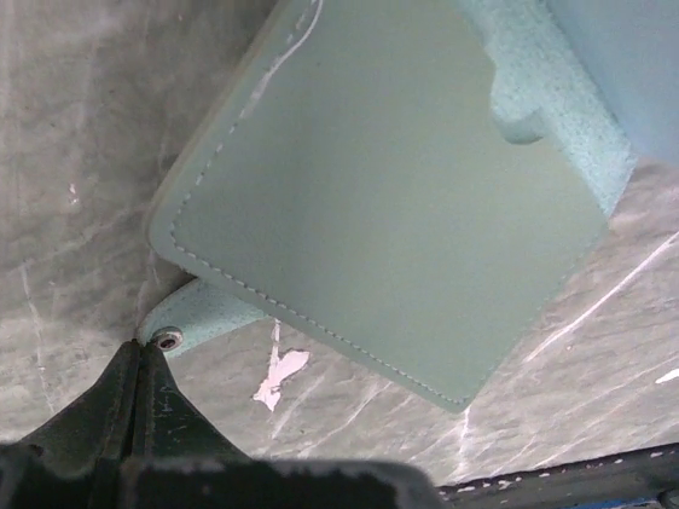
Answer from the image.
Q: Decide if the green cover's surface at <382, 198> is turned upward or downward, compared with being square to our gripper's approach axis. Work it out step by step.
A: Normal (right, down, forward): (0.58, 0.39, -0.71)
Fingers: (-0.20, -0.73, 0.66)
Result: Up
